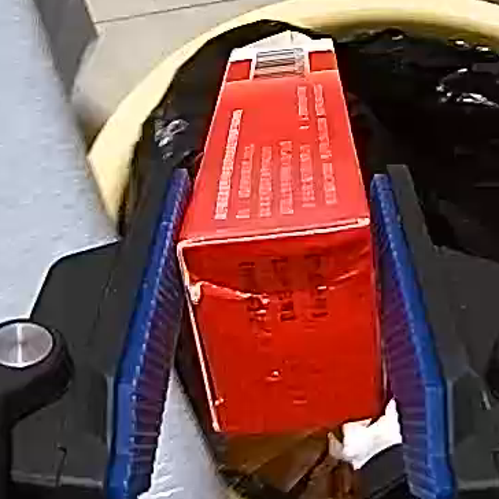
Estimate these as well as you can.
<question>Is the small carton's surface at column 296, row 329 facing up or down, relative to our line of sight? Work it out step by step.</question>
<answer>Normal (right, down, forward): x=-0.04, y=0.39, z=-0.92
Result: down</answer>
